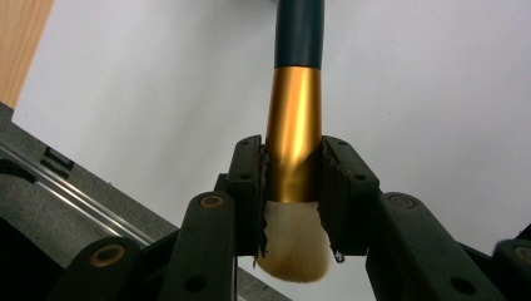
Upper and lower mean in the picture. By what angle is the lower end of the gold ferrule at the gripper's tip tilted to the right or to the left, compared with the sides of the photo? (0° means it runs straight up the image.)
Left by 1°
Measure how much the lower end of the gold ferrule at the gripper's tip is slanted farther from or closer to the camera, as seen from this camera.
Closer by 6°
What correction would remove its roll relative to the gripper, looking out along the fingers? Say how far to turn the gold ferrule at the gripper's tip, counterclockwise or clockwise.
Turn it CCW by 2°
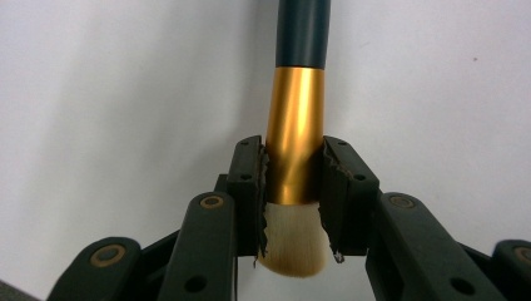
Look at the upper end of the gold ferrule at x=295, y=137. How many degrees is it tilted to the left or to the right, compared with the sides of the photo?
Right by 3°
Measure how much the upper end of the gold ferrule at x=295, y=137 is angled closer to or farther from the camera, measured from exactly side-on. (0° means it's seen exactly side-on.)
Closer by 1°
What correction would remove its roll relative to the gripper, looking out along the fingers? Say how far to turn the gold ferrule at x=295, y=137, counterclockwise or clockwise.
Turn it CCW by 2°
